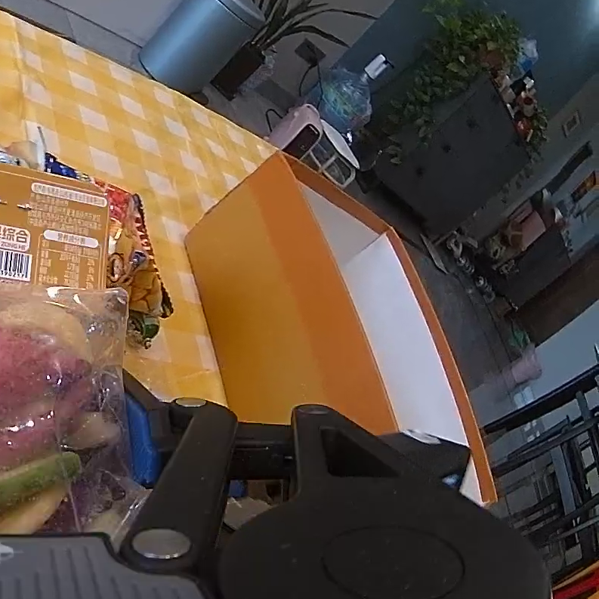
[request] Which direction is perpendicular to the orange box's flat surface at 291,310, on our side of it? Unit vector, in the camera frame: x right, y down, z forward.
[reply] (-0.54, -0.19, -0.82)
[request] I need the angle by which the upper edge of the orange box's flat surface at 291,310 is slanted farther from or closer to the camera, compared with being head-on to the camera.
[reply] 12 deg farther from the camera.
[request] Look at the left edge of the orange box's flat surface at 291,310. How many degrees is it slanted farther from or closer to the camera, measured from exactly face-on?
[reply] 34 deg farther from the camera.
